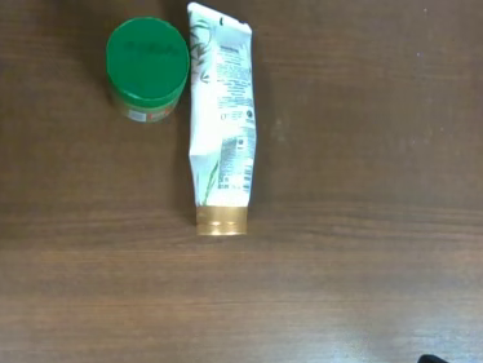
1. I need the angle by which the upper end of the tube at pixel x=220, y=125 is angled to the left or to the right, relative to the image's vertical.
0 degrees
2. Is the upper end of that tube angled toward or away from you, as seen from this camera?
away
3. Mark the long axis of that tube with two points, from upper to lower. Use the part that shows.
x=220, y=2 and x=220, y=234
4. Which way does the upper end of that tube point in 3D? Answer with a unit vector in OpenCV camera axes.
[-0.01, -0.99, 0.13]
